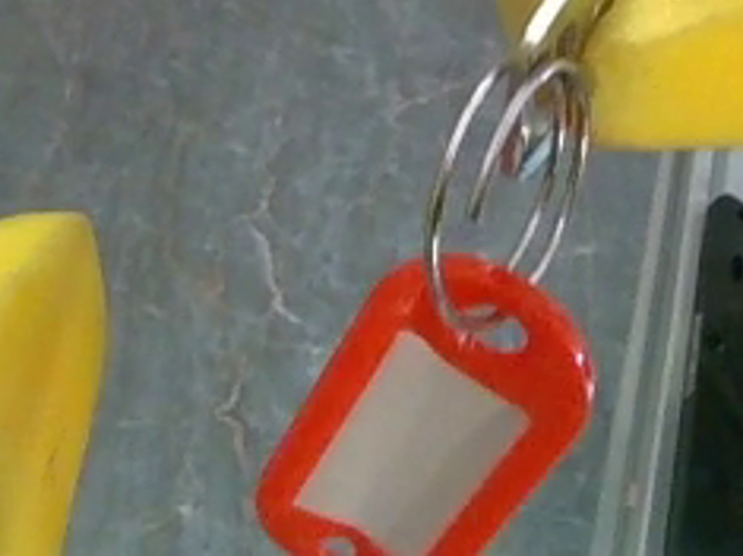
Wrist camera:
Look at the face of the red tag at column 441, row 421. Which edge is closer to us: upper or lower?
Upper.
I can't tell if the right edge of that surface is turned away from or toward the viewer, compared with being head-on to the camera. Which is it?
Toward.
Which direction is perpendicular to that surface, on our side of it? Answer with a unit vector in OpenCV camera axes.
[-0.19, 0.59, -0.78]
